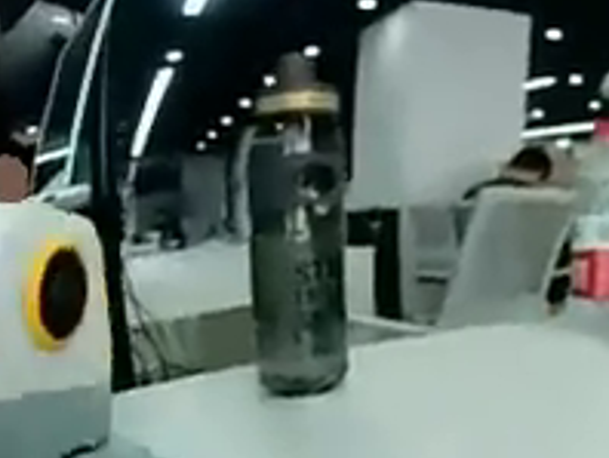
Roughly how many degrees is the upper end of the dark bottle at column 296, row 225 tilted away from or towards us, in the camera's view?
2 degrees away from us
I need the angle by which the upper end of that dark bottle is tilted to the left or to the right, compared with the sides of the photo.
1 degree to the left
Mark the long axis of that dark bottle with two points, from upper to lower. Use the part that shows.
column 300, row 56 and column 307, row 394
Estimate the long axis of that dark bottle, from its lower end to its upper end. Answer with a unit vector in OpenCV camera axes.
[-0.06, -1.00, 0.02]
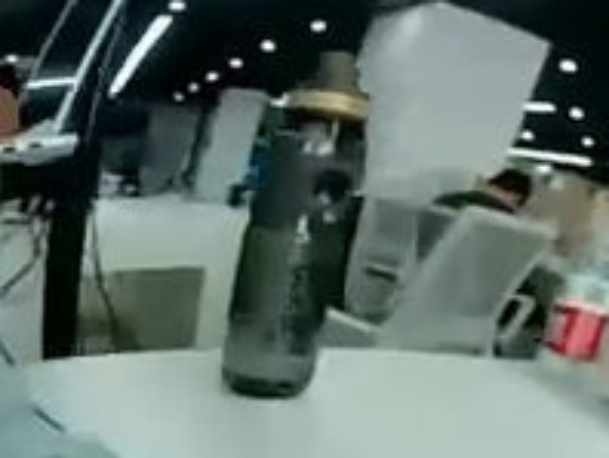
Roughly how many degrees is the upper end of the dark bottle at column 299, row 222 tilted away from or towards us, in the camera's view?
0 degrees
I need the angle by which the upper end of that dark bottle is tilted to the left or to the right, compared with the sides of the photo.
13 degrees to the right
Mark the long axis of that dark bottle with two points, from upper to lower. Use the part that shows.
column 346, row 53 and column 269, row 396
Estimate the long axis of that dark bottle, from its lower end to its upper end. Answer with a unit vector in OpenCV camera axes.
[0.16, -0.99, -0.01]
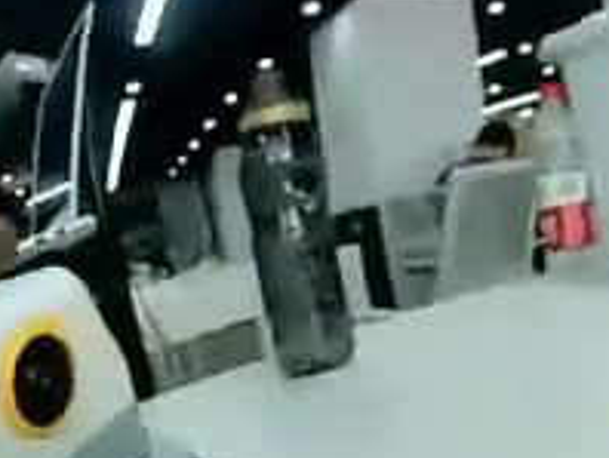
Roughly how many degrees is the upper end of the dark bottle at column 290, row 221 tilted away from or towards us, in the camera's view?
4 degrees away from us
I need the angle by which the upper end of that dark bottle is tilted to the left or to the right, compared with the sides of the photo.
9 degrees to the left
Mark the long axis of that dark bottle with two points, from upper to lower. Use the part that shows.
column 271, row 70 and column 318, row 372
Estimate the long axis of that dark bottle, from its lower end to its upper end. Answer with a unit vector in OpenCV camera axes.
[-0.18, -0.98, 0.05]
